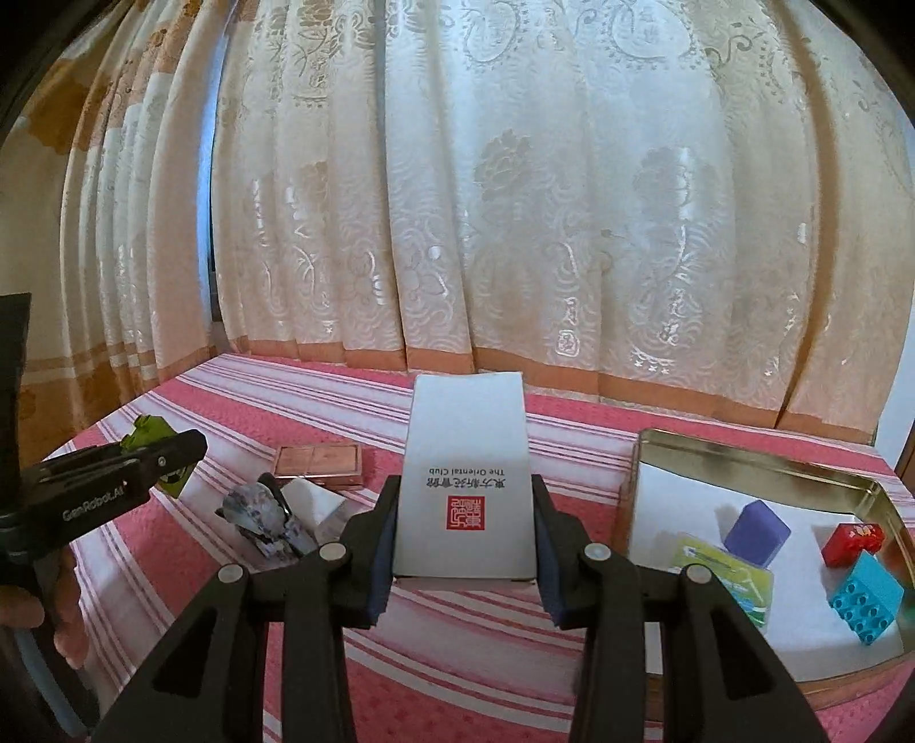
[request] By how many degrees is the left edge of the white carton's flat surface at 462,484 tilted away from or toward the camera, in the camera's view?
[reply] Away by 6°.
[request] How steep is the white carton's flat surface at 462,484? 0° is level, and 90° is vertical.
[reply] 28°.
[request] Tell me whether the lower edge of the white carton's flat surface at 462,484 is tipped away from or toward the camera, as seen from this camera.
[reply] Toward.
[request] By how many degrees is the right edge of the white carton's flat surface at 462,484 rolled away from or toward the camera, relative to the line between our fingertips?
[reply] Toward by 6°.
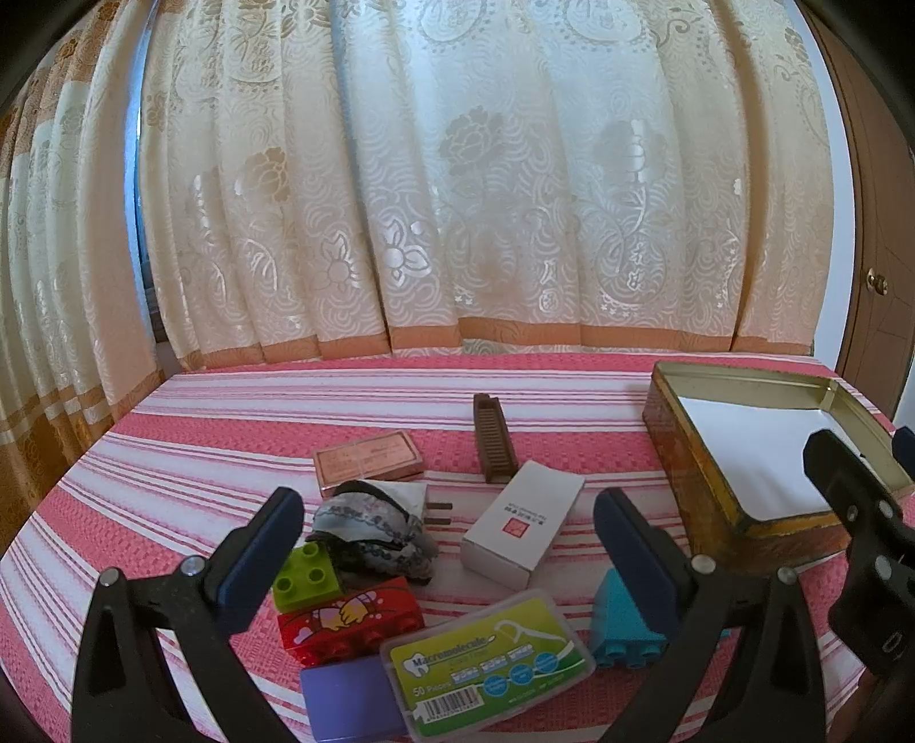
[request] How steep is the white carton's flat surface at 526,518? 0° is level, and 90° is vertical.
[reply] 1°.
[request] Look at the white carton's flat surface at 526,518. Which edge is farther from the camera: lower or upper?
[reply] Upper.
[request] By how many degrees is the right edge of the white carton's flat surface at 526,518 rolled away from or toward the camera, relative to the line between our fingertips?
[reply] Toward by 3°.
